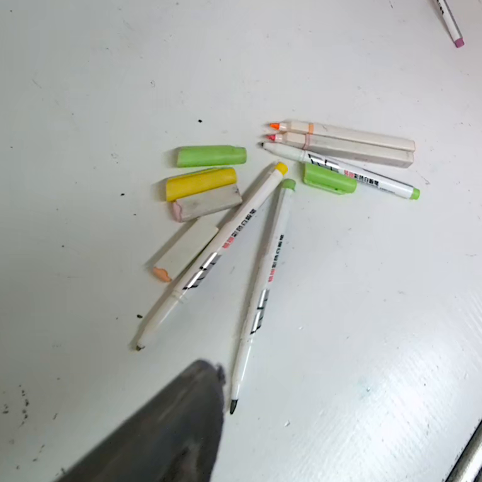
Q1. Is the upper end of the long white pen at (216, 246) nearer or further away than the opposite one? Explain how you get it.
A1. Ends: upper (285, 165); lower (132, 346)
Axis, lower to upper (right, down, forward): (0.60, -0.75, 0.27)
Result: further away

